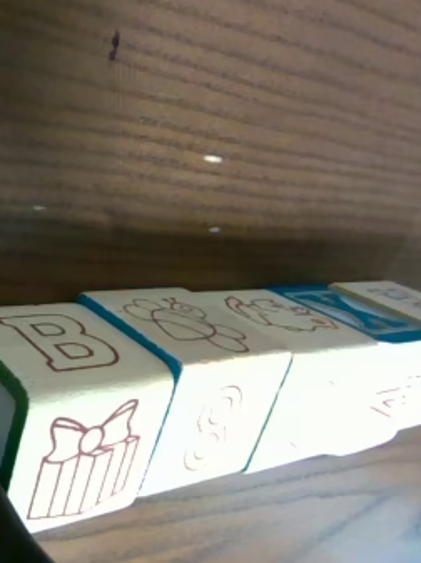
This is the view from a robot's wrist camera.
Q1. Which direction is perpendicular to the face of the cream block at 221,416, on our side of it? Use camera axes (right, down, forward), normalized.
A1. x=0.74, y=0.38, z=-0.56

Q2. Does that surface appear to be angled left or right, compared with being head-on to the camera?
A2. right

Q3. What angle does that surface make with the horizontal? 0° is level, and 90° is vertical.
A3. 0°

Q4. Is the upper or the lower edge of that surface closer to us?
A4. upper

